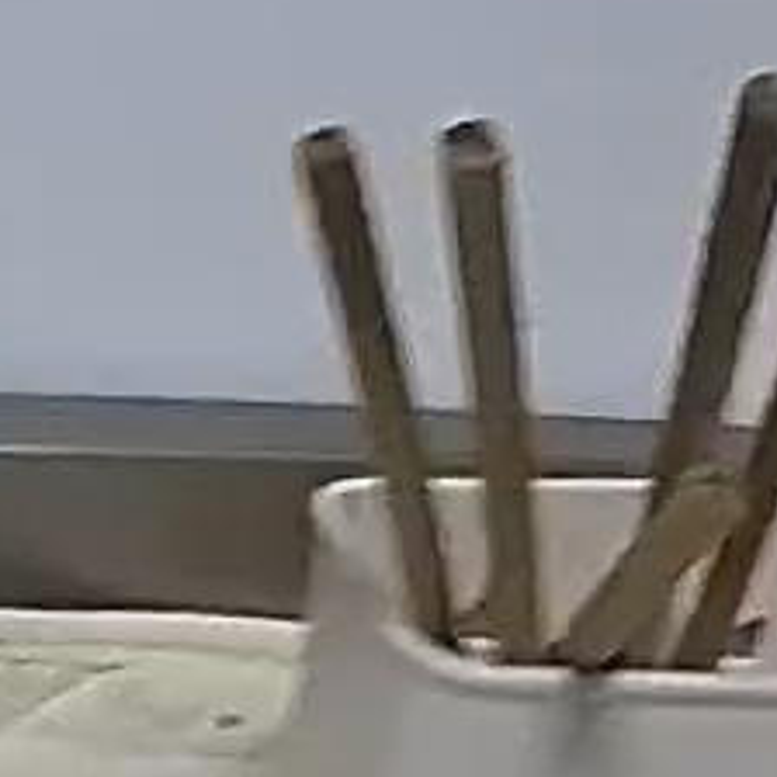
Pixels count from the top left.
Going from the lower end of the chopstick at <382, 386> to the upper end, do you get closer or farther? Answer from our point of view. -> closer
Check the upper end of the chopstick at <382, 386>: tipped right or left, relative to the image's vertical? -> left
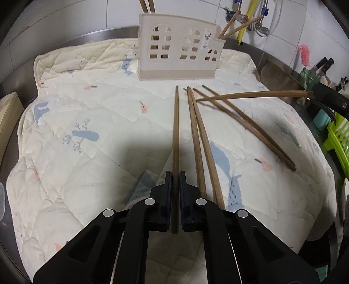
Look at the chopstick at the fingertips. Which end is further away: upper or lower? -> the upper end
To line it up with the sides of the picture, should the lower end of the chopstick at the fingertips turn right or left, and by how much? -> turn it right by 1 degree
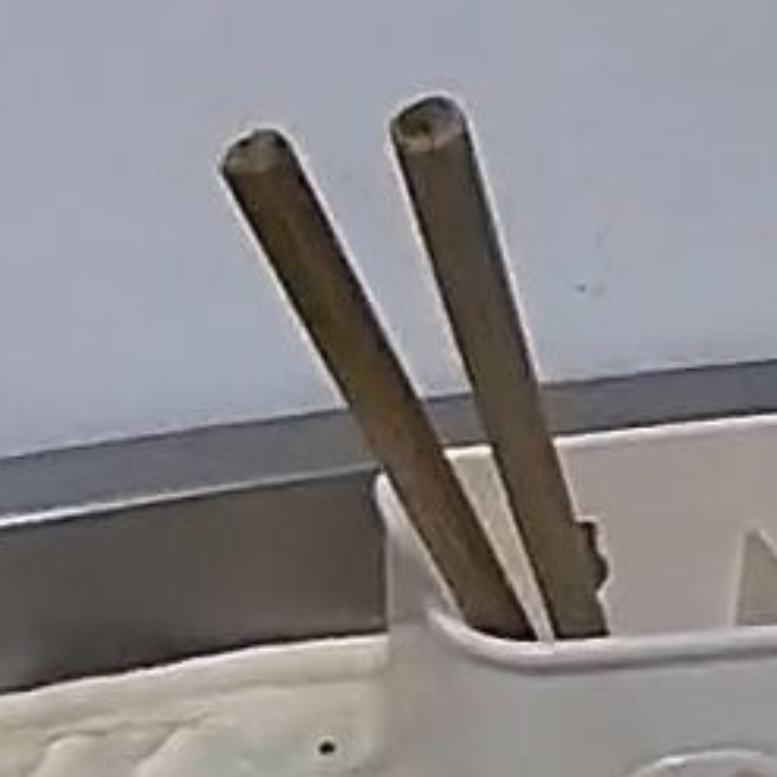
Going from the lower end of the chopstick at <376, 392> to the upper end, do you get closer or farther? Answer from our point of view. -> closer
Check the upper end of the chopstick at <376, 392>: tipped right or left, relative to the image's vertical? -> left
